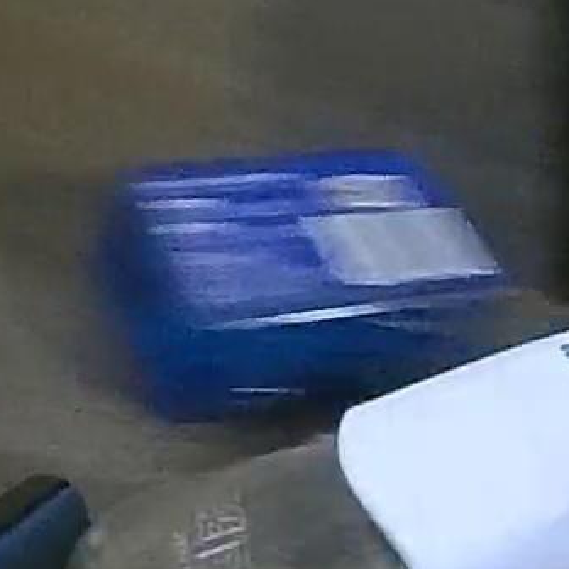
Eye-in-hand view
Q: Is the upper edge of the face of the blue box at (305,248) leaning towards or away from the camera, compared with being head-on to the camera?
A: away
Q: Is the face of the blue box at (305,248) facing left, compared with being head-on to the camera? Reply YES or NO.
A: NO
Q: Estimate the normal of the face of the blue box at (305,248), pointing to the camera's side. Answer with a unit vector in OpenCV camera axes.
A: x=0.23, y=-0.70, z=-0.68
